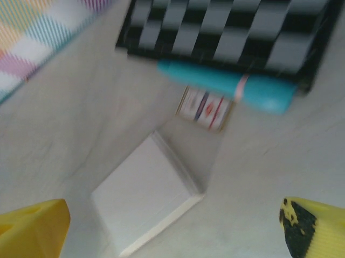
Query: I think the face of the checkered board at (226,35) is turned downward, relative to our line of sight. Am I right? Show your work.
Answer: Normal (right, down, forward): [-0.47, -0.12, -0.87]
Result: no
